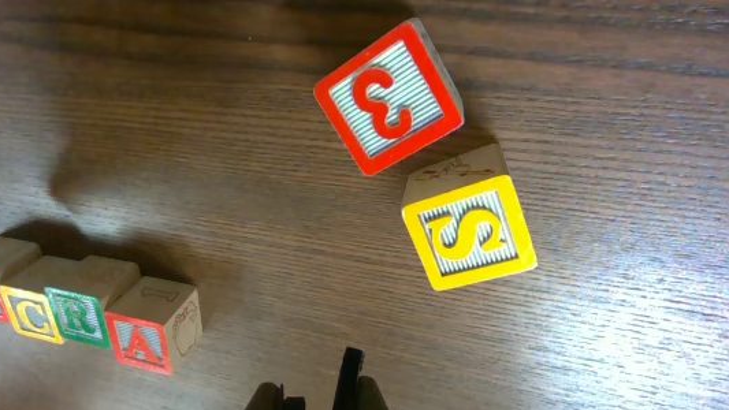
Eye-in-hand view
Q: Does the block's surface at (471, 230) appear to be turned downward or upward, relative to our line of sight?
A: down
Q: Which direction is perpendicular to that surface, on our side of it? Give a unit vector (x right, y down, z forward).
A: (-0.16, 0.37, -0.91)
